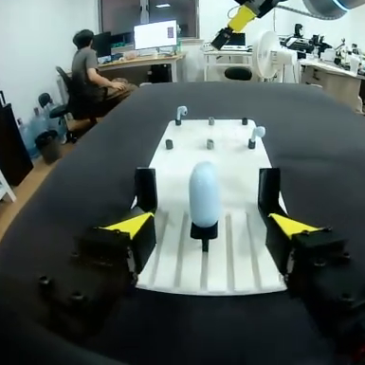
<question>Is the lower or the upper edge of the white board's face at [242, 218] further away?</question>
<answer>the upper edge</answer>
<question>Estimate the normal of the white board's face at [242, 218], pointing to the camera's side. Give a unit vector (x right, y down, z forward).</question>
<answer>x=-0.10, y=-0.75, z=-0.65</answer>
